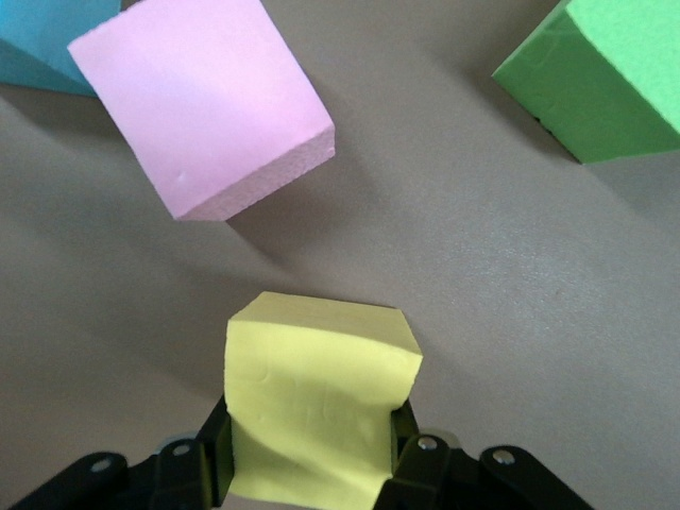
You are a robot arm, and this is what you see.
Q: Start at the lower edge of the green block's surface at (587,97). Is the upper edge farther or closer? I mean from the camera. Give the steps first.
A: Normal (right, down, forward): (-0.68, 0.73, 0.07)
Result: closer
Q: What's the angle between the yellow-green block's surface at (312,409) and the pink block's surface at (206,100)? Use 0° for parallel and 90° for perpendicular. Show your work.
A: Normal (right, down, forward): (-0.03, 0.06, -1.00)
Other normal: (0.00, 0.07, -1.00)
Result: 2°
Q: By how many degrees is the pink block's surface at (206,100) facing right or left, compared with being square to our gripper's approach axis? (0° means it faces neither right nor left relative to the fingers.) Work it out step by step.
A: Normal (right, down, forward): (0.00, 0.07, -1.00)
Fingers: (0.00, -0.11, 0.99)
Result: 0°
